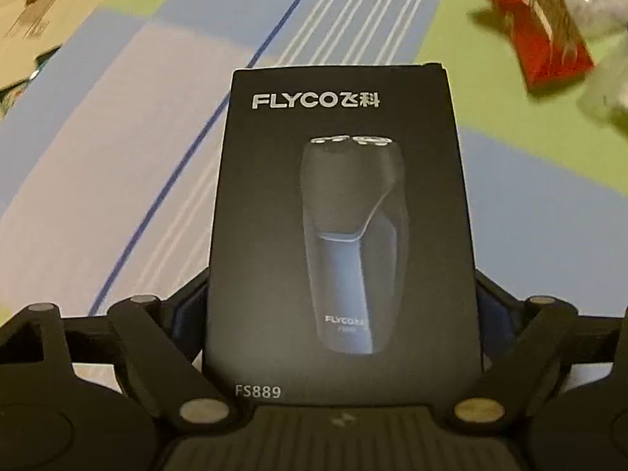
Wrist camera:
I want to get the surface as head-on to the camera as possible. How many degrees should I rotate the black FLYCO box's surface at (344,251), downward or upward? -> Turn it 18 degrees downward.
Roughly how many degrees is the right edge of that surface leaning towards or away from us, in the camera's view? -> 2 degrees towards us.
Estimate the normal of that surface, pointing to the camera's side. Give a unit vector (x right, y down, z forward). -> x=-0.09, y=-0.34, z=-0.93
